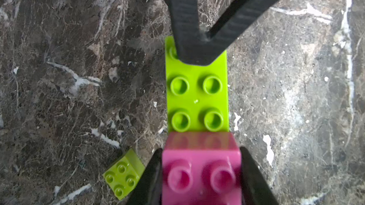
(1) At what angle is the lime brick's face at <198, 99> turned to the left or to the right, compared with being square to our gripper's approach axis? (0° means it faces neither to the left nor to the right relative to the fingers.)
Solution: 3 degrees to the left
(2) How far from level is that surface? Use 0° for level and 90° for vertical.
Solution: 3 degrees
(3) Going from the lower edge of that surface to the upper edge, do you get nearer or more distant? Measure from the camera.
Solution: nearer
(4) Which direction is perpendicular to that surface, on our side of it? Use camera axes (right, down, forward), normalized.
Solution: (-0.12, 0.17, -0.98)
